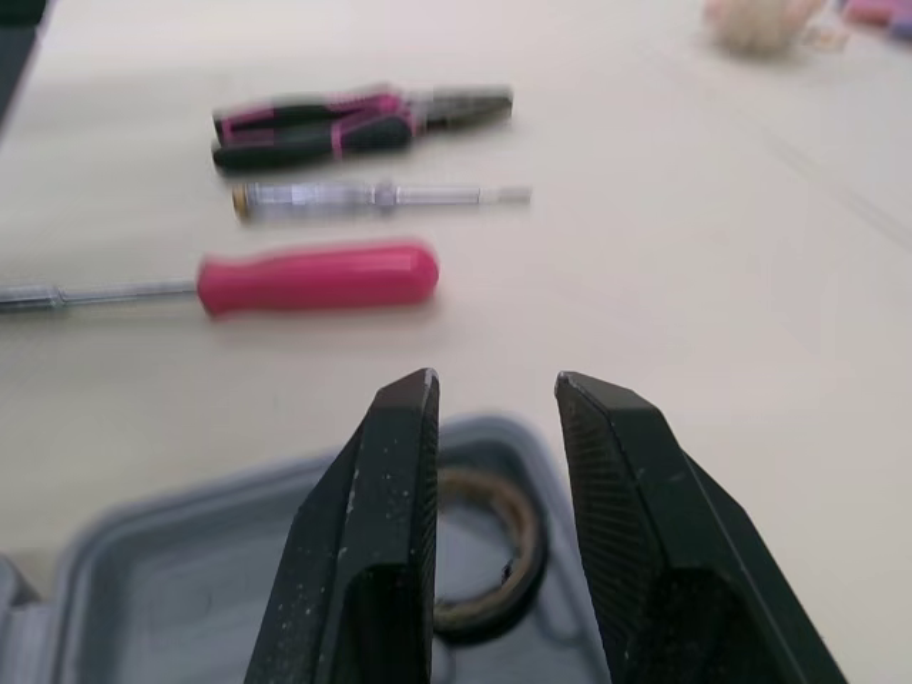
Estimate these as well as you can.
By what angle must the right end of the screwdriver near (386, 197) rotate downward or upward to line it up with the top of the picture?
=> Turn it down by 1°.
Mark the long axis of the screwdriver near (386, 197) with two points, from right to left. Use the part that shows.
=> (530, 194) and (233, 201)
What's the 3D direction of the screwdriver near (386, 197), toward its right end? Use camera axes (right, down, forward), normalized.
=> x=0.99, y=-0.06, z=0.15
